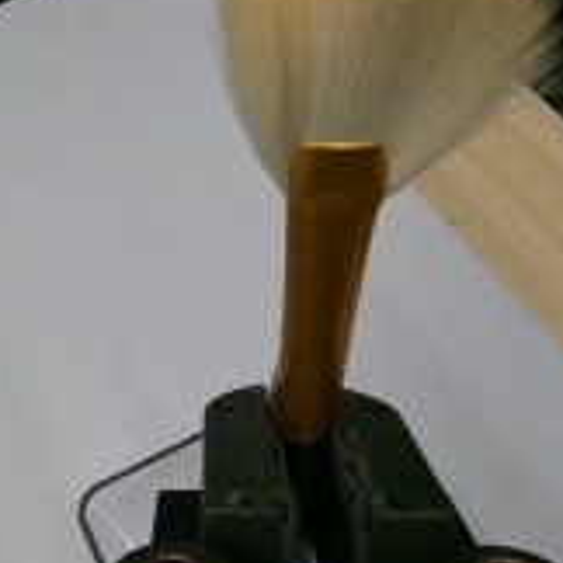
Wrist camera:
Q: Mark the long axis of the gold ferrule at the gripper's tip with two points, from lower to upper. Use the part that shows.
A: (303,441) and (341,140)
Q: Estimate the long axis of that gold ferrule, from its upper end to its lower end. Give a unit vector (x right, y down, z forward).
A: [-0.07, 0.88, 0.47]
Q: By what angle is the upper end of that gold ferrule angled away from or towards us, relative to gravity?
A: away by 28 degrees
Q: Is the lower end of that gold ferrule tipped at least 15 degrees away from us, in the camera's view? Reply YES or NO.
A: YES
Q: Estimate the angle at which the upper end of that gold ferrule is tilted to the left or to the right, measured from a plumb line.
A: right by 7 degrees
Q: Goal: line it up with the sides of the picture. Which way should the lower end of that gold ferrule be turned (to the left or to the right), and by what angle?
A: turn it right by 7 degrees
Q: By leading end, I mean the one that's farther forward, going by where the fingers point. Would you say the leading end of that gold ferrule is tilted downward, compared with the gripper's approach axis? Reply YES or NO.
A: YES
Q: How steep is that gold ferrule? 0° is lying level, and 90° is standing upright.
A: 61 degrees
